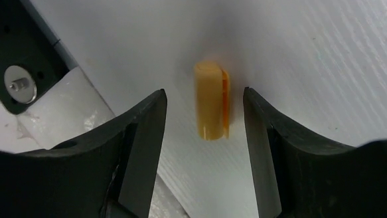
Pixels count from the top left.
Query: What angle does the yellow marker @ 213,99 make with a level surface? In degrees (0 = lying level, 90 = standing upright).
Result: 4 degrees.
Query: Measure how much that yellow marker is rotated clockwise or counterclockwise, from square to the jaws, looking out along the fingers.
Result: 0 degrees.
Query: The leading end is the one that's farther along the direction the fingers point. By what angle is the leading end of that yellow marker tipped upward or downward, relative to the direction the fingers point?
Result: Up by 52 degrees.
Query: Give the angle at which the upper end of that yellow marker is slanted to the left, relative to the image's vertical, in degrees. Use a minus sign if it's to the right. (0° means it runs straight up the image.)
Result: 1
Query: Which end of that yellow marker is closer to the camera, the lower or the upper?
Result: Upper.
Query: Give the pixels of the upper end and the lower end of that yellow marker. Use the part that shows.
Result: 212,61 and 214,139
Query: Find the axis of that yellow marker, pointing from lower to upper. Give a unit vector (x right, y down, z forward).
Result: (-0.04, -0.93, -0.38)
